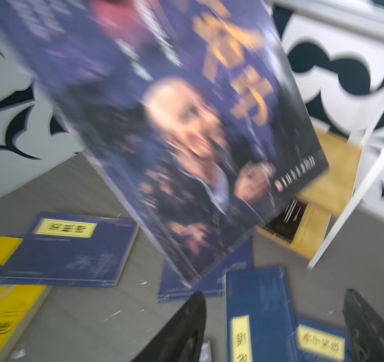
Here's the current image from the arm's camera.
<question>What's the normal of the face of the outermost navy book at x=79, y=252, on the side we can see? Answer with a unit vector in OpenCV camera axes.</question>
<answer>[-0.05, -0.60, -0.80]</answer>
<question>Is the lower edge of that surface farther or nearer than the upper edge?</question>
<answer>Nearer</answer>
